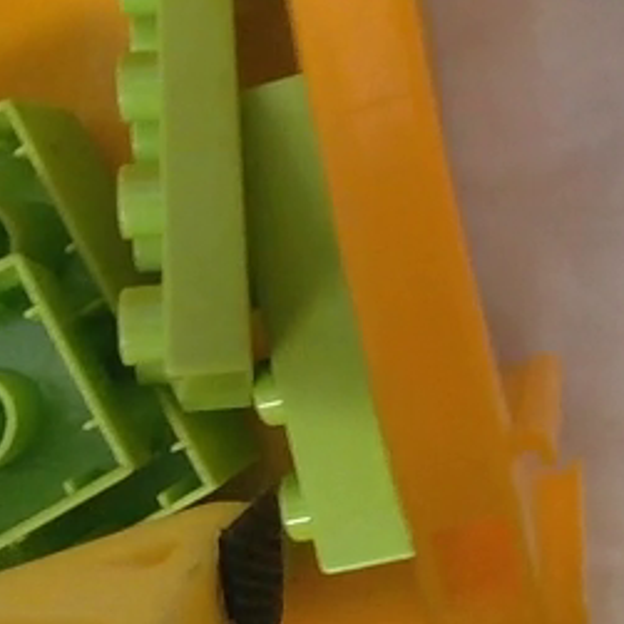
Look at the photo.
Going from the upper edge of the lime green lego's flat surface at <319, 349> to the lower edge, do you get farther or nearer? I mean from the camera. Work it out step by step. Normal (right, down, forward): x=-0.31, y=0.11, z=-0.94
Result: Farther.
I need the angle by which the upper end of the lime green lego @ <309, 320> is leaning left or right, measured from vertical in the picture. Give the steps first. Ends: upper <268, 82>; lower <353, 569>
Result: 10° left.
